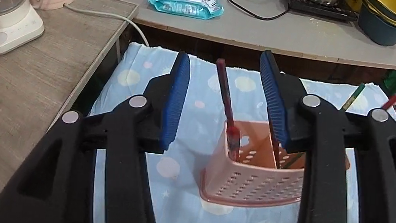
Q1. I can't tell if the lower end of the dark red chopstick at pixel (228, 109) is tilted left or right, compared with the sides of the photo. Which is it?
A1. Right

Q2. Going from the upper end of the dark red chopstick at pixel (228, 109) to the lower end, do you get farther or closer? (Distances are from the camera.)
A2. Farther

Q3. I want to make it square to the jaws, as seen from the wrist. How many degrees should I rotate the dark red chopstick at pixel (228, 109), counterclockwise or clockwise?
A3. Turn it clockwise by 8 deg

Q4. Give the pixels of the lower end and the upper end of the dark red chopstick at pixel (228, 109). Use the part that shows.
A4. (237, 160) and (219, 58)

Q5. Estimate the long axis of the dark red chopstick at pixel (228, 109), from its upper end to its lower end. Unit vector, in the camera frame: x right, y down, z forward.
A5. (0.18, 0.74, 0.64)

